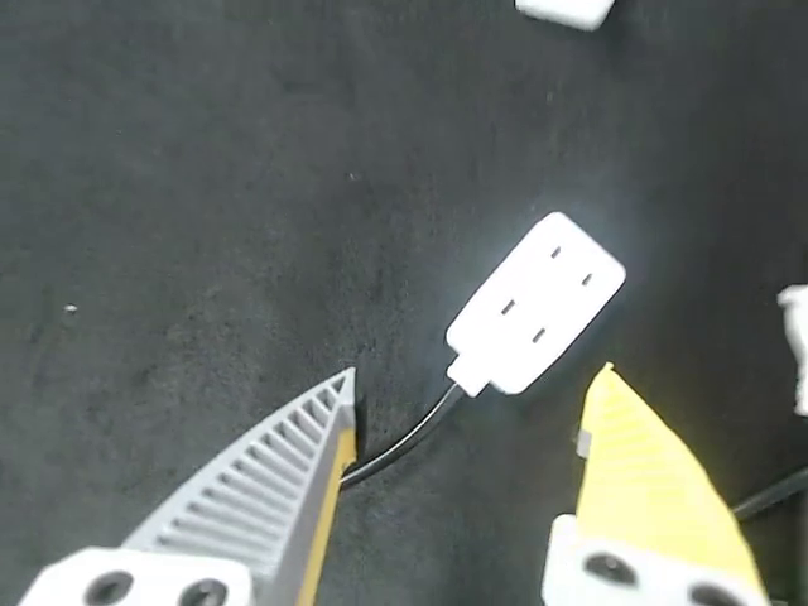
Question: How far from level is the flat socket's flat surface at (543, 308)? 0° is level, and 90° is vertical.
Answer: 2°

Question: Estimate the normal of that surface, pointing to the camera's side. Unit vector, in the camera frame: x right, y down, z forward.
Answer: (-0.04, -0.04, -1.00)

